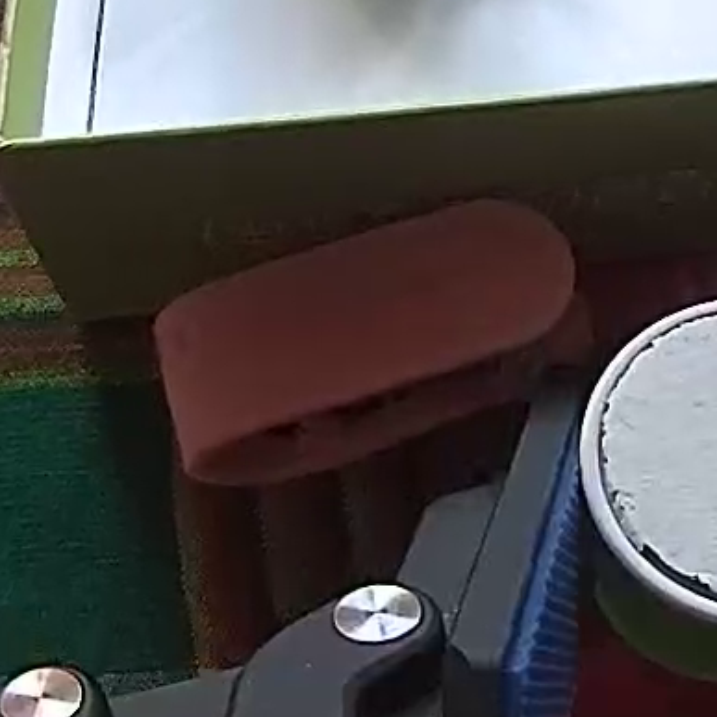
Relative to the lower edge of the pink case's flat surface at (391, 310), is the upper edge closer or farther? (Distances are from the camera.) farther
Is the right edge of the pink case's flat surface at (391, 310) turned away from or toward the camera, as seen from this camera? toward the camera
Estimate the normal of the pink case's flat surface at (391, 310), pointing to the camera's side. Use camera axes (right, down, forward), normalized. x=-0.18, y=-0.27, z=-0.95
